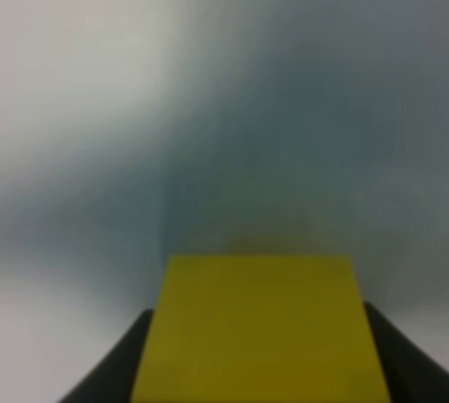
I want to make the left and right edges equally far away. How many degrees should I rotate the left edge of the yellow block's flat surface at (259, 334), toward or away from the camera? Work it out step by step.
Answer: Normal (right, down, forward): [-0.01, -0.85, -0.53]
Result: turn it 3 degrees away from the camera
